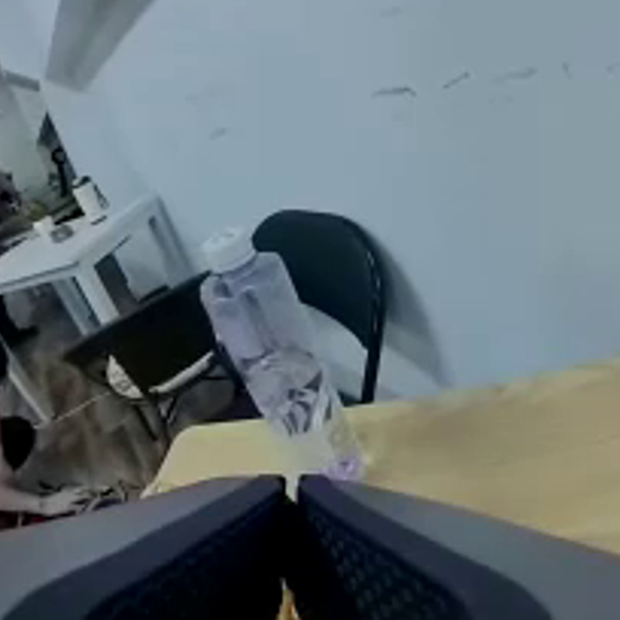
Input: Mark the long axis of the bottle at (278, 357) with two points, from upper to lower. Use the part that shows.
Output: (221, 232) and (339, 486)
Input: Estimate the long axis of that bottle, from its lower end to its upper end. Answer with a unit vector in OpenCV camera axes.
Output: (-0.34, -0.84, -0.42)
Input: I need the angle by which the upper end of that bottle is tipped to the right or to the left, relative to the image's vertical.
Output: 25° left
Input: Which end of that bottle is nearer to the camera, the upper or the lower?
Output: upper
